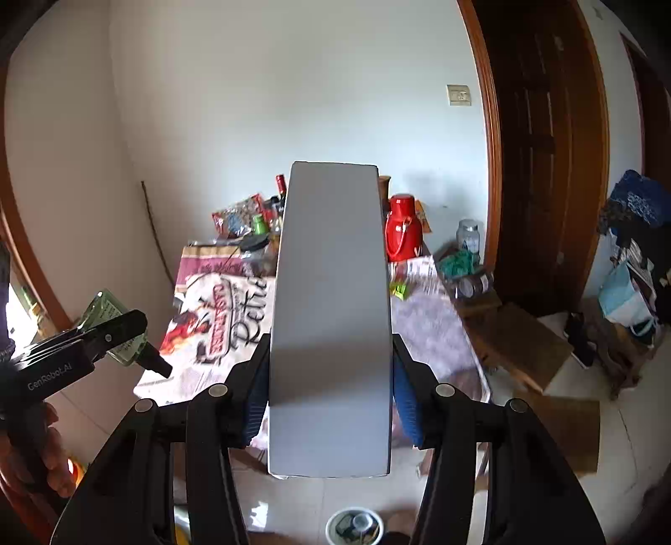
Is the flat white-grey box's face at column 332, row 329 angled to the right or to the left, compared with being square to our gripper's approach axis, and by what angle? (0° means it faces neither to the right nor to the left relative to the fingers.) To the left by 2°.
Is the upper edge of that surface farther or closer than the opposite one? Farther.
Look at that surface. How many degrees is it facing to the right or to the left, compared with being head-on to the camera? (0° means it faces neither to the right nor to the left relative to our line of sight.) 0°.
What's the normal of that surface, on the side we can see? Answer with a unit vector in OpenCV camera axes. x=0.01, y=-0.38, z=-0.93
